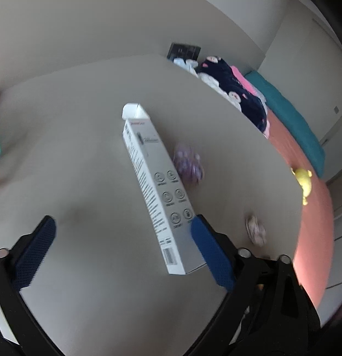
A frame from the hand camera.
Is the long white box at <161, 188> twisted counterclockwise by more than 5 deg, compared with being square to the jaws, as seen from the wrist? Yep.
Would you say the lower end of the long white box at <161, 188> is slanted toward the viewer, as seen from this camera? Yep.
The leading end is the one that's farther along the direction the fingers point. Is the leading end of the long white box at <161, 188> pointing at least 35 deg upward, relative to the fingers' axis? Yep.
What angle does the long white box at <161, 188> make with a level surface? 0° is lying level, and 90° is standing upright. 1 deg.
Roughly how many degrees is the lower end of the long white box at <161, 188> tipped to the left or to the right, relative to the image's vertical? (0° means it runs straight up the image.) Right by 19 deg.
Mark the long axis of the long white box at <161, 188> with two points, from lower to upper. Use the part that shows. <187, 274> and <128, 103>
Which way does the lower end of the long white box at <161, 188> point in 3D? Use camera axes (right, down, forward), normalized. [0.34, 0.88, -0.33]
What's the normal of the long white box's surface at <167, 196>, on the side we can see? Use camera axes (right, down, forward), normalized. [0.38, -0.47, -0.80]
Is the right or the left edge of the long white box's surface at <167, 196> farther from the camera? Right.
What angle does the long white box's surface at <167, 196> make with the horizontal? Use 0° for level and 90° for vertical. 1 deg.
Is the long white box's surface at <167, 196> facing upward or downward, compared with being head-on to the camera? Up.
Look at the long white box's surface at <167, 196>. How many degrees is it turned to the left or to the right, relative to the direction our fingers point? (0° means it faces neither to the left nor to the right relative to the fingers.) Right by 11 deg.
